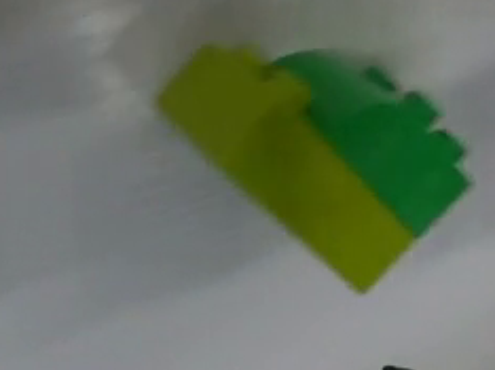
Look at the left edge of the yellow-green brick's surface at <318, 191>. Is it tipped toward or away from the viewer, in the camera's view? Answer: Toward the viewer.
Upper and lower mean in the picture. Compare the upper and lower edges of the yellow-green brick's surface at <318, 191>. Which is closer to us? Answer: The upper edge.
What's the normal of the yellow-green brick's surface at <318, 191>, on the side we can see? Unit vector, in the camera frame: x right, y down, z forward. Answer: [0.36, 0.50, -0.79]
